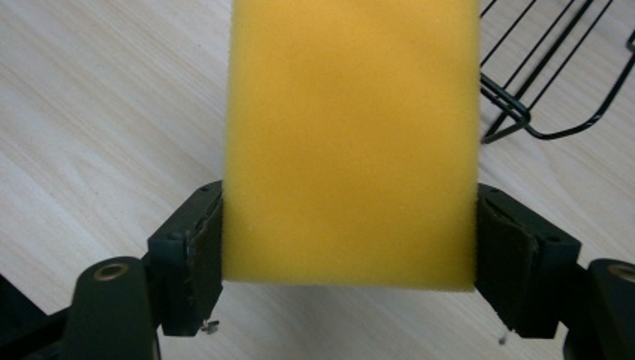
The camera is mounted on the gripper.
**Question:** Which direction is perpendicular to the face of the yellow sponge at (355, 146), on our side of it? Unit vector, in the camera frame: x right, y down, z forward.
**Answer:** [-0.02, 0.01, -1.00]

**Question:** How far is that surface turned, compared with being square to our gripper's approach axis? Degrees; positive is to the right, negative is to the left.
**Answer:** -2

